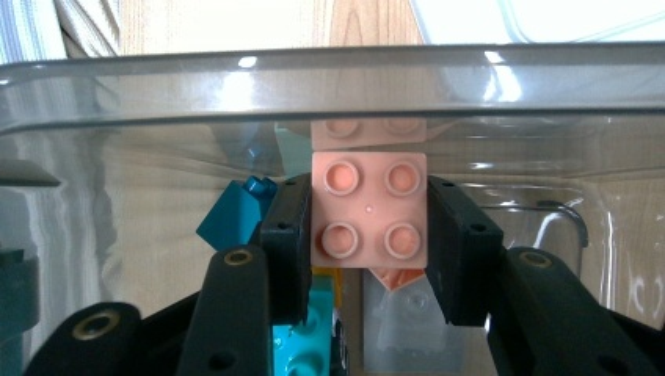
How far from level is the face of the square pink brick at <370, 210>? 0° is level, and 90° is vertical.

6 degrees

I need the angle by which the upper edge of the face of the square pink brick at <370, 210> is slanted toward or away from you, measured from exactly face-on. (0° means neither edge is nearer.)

Away from me by 1 degree

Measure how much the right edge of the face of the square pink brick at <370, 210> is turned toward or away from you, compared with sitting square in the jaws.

Toward me by 3 degrees

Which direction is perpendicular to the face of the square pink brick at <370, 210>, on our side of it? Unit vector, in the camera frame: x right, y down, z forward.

(-0.04, -0.08, -1.00)

